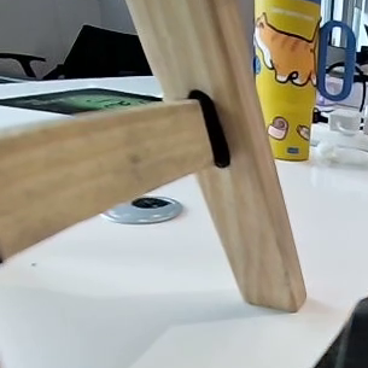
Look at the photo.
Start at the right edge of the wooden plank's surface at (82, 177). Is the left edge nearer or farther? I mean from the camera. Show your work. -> Normal (right, down, forward): [0.76, -0.01, -0.65]
Result: nearer
